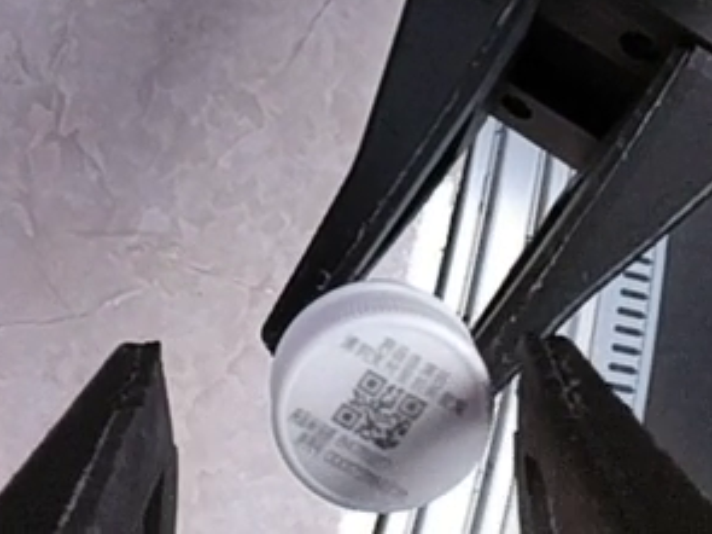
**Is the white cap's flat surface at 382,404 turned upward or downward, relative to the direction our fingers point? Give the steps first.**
Normal (right, down, forward): (0.00, 0.17, -0.99)
Fingers: (-0.03, -0.73, 0.68)
Result: up

